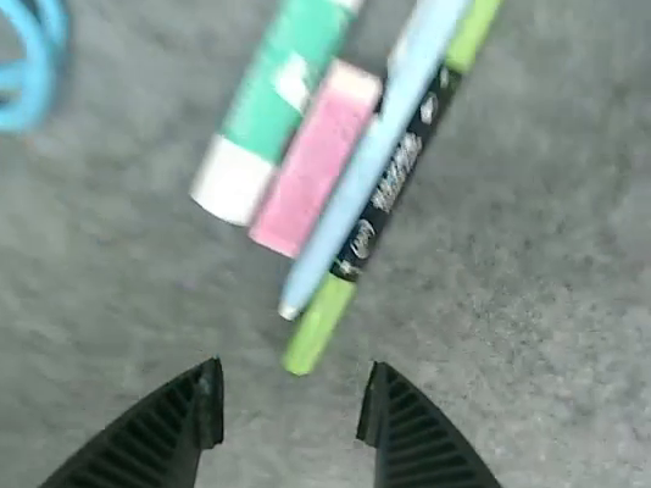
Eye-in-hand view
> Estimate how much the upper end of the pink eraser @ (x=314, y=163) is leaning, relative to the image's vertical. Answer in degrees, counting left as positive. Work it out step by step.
Ends: upper (x=361, y=69); lower (x=271, y=249)
Result: -27
